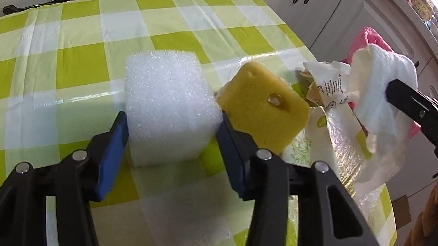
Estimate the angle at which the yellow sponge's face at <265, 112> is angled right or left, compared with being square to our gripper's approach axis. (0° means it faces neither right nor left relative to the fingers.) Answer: 16° left.
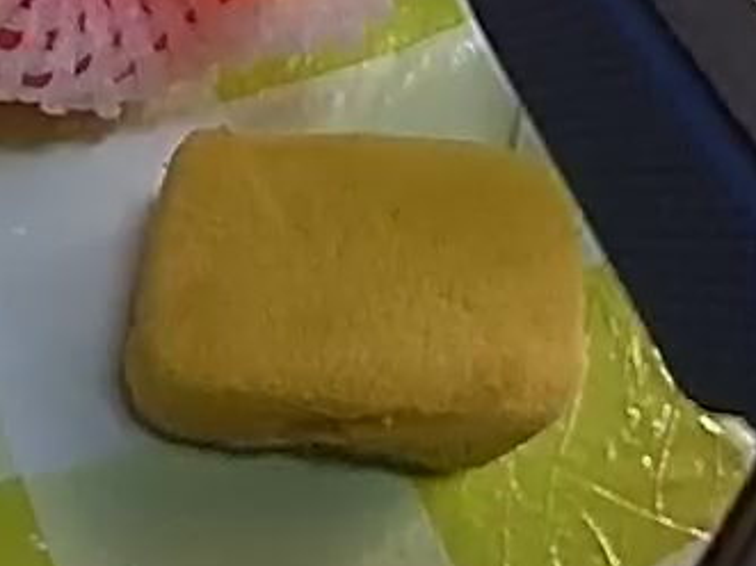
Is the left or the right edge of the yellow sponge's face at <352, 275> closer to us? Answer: Left.
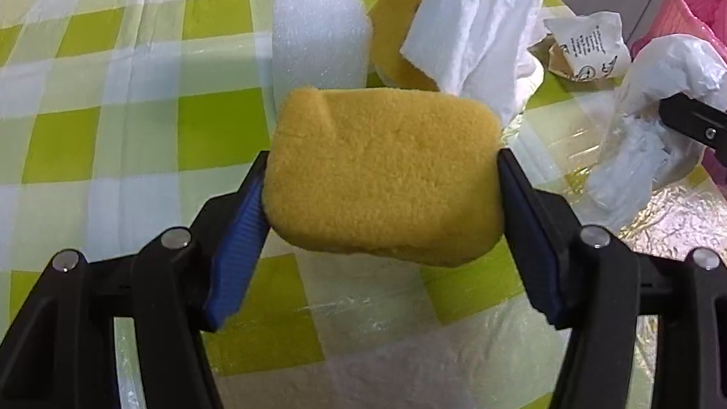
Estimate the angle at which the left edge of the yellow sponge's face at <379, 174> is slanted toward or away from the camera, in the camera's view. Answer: 4° toward.
